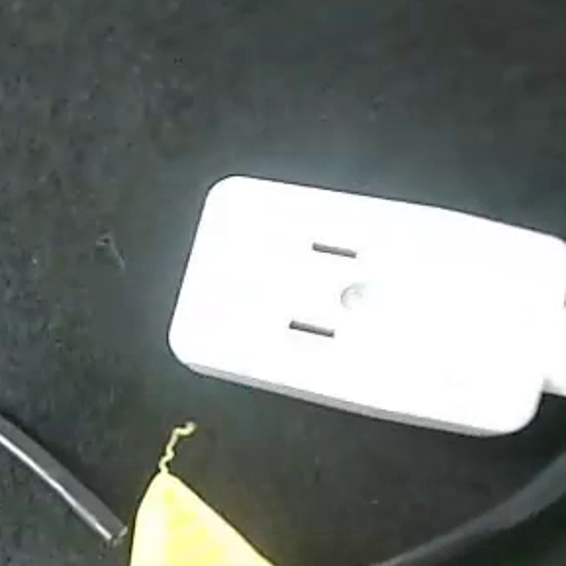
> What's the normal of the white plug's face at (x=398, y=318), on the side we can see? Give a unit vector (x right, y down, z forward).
(0.04, -0.15, -0.99)
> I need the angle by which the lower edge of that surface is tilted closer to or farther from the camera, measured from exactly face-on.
Closer by 6°.
